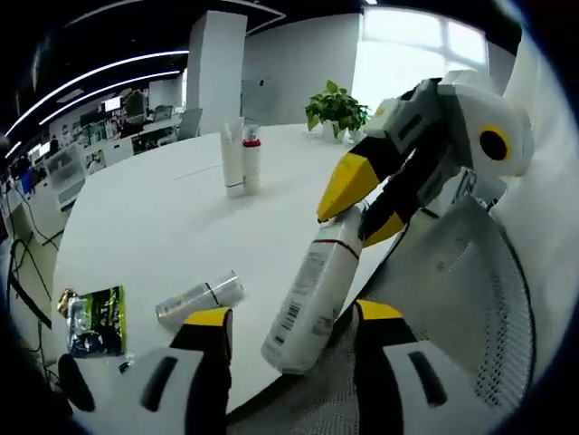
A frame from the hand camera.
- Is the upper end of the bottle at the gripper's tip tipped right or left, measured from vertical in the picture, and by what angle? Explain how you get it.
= Ends: upper (352, 203); lower (279, 371)
Result: right by 23°
